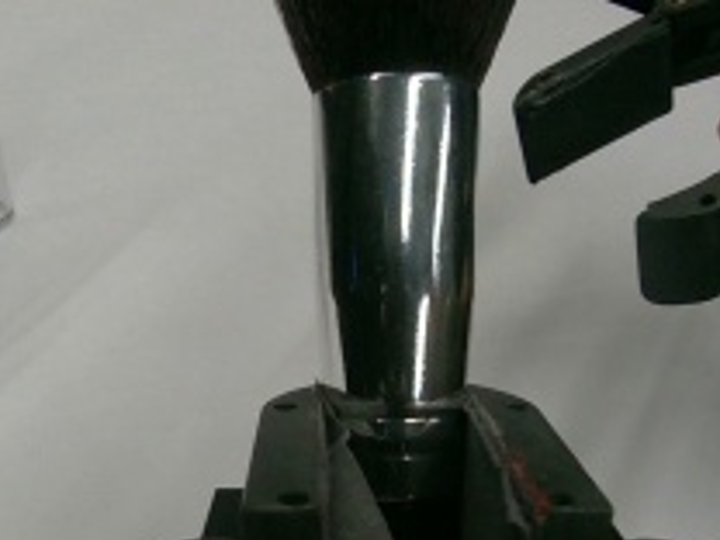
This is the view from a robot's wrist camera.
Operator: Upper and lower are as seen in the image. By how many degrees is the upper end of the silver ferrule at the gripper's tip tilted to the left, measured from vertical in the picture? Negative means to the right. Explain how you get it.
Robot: Ends: upper (400, 73); lower (406, 406)
Result: 1
